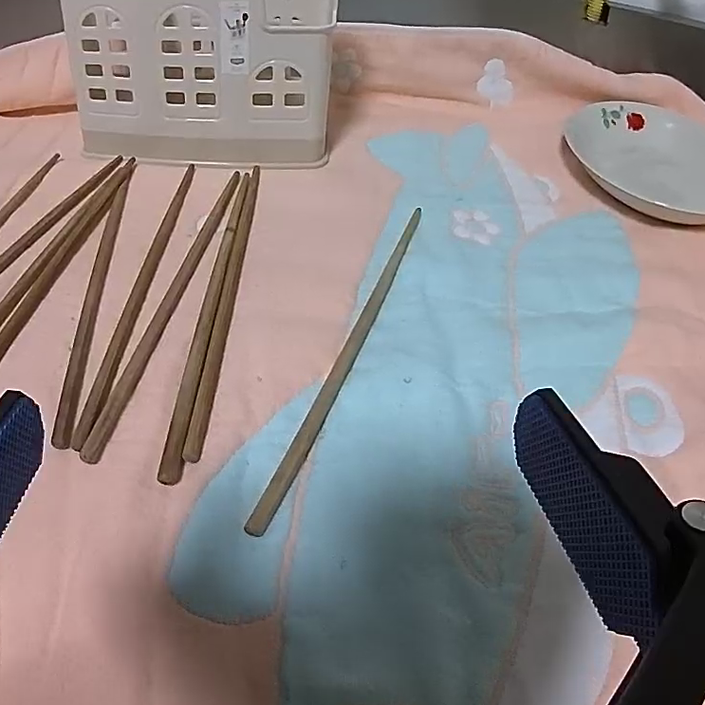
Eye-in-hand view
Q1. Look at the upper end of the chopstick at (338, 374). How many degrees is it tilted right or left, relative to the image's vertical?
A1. right by 27 deg

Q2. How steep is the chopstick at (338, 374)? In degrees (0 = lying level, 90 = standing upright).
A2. 0 deg

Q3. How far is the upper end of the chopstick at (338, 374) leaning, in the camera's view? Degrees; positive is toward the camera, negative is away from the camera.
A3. -43

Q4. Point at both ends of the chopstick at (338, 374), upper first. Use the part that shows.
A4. (419, 208) and (250, 535)

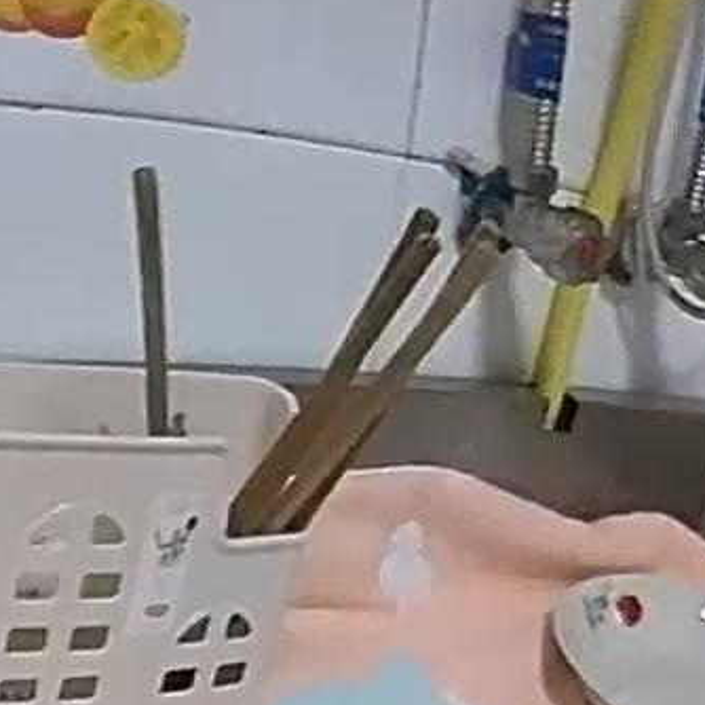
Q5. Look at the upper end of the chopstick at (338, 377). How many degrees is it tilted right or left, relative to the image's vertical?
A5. right by 31 deg

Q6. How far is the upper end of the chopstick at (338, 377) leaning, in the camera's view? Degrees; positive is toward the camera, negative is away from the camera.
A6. 34

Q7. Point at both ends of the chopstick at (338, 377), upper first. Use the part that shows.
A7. (433, 212) and (236, 541)

